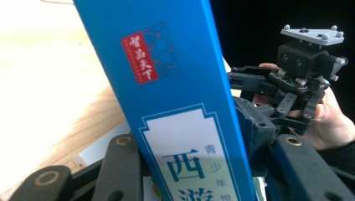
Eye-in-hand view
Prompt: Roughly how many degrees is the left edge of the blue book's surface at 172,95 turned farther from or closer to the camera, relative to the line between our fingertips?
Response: farther from the camera by 5 degrees

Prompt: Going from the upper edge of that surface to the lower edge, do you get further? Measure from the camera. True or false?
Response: true

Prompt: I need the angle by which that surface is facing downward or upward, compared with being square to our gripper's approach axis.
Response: downward by 3 degrees

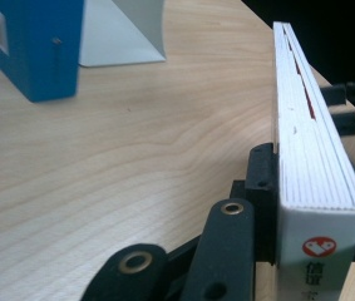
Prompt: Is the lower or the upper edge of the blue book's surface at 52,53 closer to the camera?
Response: the upper edge

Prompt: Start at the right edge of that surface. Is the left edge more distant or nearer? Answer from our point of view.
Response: nearer

